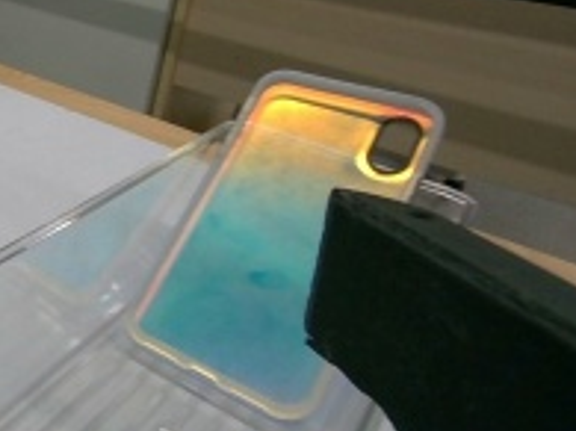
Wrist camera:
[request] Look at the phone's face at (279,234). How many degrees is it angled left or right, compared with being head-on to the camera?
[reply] 2° right.
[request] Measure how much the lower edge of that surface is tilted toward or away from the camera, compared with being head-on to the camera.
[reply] 25° toward the camera.
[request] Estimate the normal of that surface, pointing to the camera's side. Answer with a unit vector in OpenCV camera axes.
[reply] [0.04, -0.45, -0.89]
